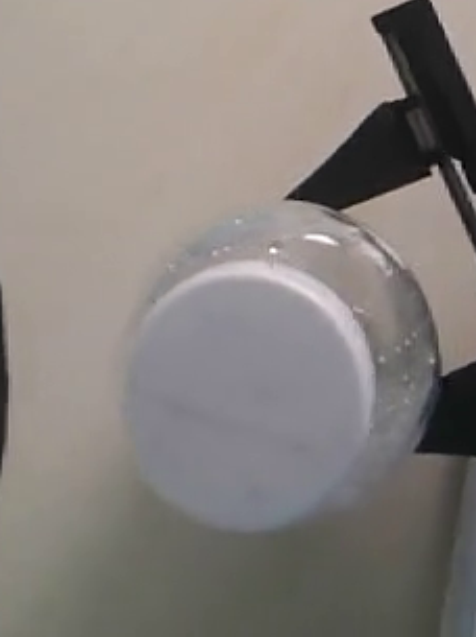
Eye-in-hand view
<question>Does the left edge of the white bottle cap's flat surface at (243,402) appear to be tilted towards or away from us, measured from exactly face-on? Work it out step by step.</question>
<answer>Normal (right, down, forward): x=-0.20, y=0.05, z=-0.98
Result: Away from us</answer>
